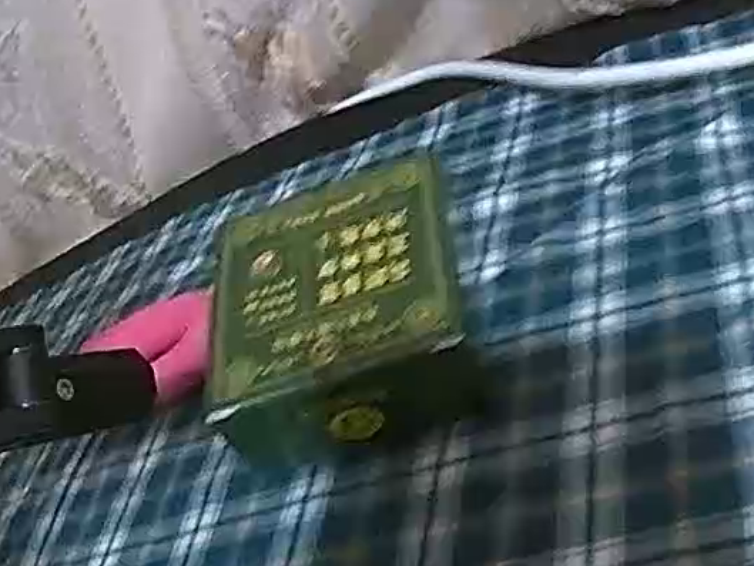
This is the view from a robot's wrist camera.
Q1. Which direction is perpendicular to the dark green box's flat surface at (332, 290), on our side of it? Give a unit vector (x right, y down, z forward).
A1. (-0.35, -0.62, -0.70)

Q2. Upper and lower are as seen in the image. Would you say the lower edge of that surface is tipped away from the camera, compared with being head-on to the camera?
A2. No

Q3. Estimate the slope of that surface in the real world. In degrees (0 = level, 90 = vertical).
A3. 18°

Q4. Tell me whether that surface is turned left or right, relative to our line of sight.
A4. Left

